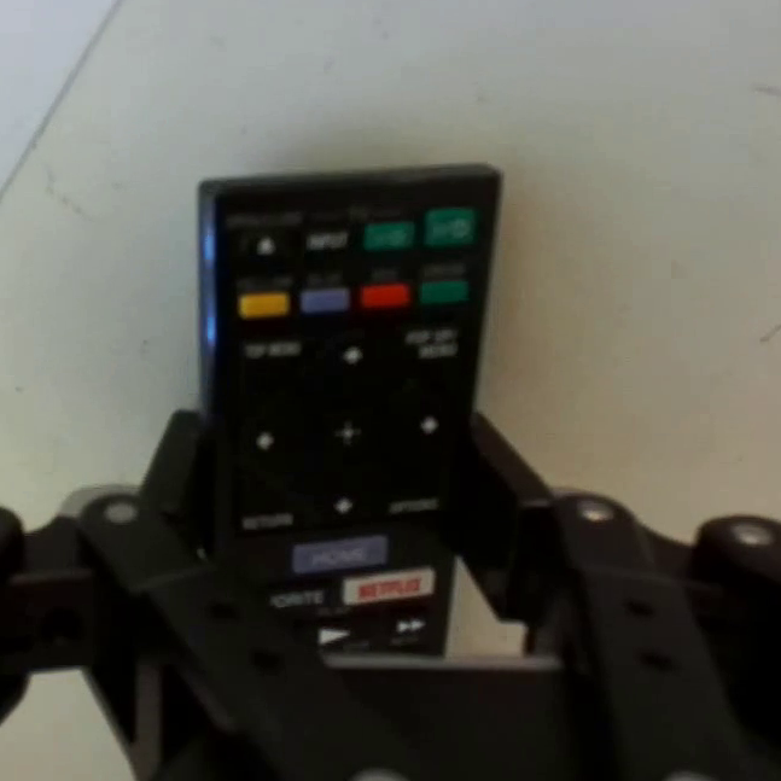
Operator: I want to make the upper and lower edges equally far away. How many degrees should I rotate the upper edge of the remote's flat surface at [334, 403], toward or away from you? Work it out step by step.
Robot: Normal (right, down, forward): [0.35, 0.37, -0.86]
Result: Turn it away from me by 24 degrees.
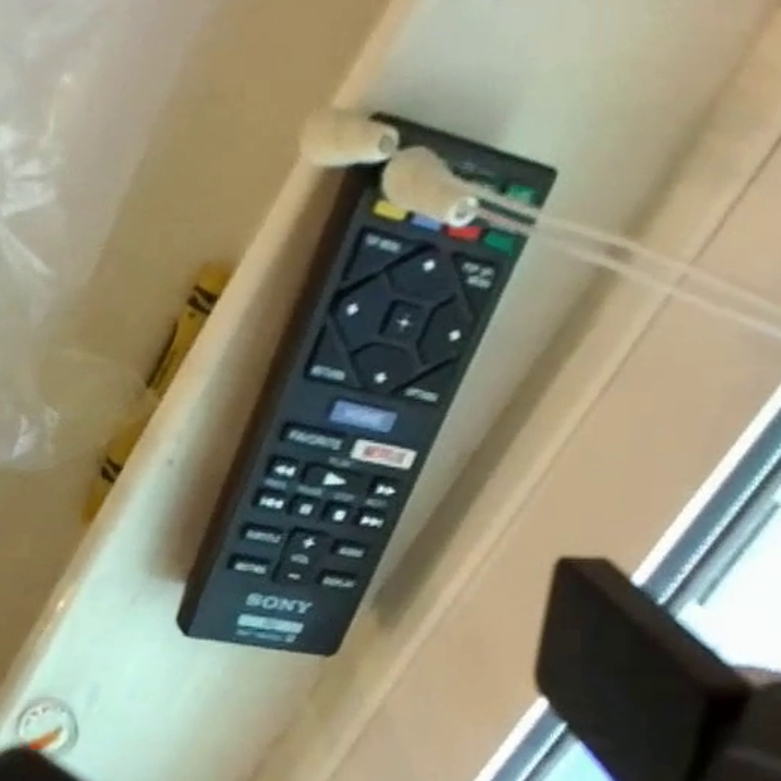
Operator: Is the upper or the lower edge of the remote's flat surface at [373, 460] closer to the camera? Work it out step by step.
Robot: Normal (right, down, forward): [0.44, 0.36, -0.82]
Result: The upper edge.
